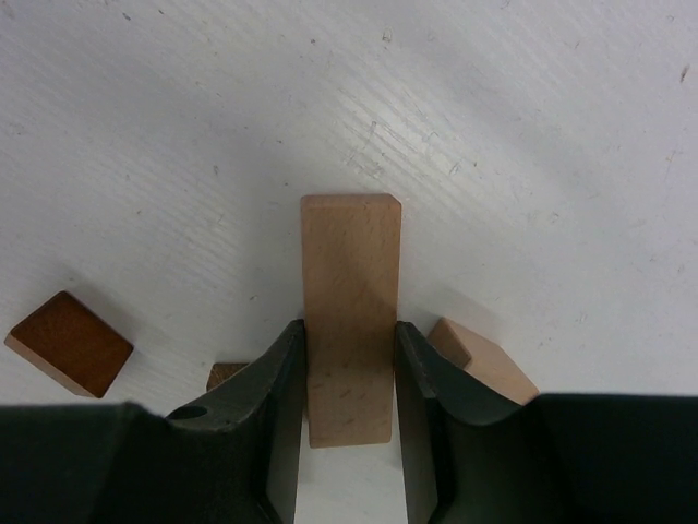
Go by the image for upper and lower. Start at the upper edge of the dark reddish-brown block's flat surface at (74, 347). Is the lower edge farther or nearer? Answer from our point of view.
Nearer
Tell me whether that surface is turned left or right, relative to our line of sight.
Right
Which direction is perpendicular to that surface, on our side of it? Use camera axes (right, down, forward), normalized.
(0.83, -0.49, -0.26)
